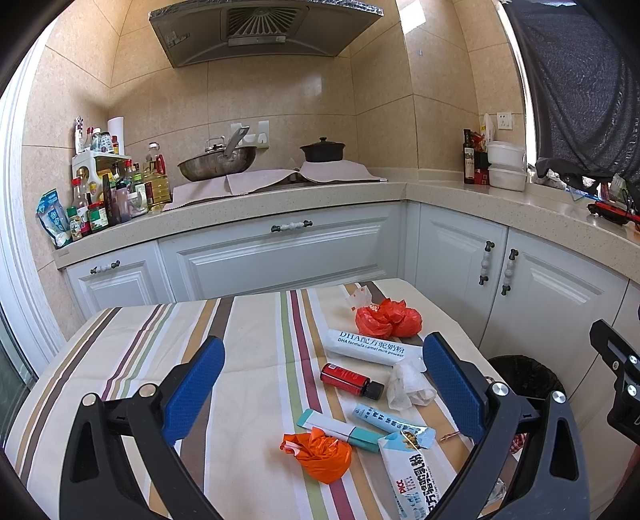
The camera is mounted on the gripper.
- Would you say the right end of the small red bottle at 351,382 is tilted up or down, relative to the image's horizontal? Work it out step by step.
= Ends: right 382,393; left 321,370
Result: Down
